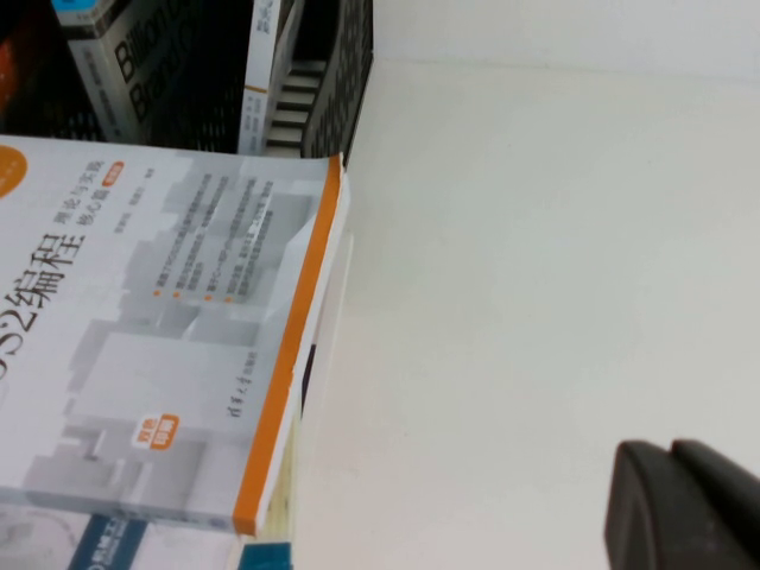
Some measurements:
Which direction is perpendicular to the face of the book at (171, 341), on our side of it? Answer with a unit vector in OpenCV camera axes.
[-0.09, -0.66, -0.75]
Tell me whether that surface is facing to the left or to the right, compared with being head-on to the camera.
To the left.
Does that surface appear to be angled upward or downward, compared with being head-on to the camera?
Upward.
